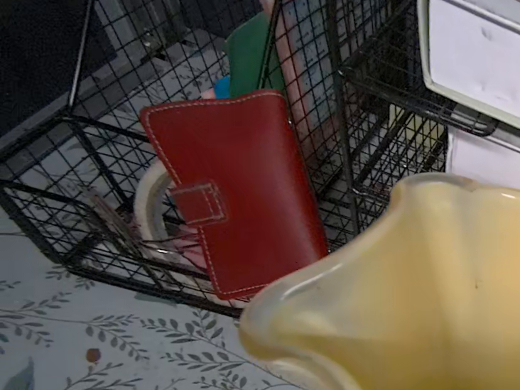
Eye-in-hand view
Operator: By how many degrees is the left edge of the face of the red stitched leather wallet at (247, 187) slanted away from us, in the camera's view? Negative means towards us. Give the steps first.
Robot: Normal (right, down, forward): [-0.56, 0.01, -0.83]
Result: 34
